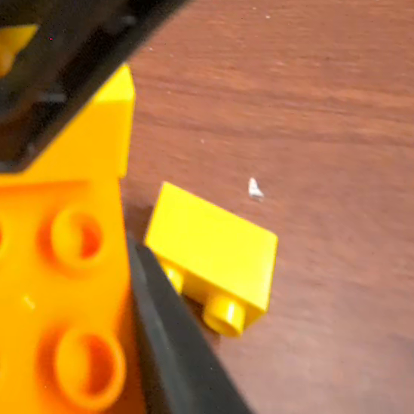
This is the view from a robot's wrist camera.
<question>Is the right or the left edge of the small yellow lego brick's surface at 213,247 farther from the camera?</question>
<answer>the right edge</answer>
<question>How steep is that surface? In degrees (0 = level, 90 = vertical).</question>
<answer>3 deg</answer>
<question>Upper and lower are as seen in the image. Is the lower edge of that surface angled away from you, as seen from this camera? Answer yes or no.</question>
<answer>no</answer>
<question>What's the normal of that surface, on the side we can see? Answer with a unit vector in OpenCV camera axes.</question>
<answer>x=0.31, y=-0.40, z=-0.86</answer>
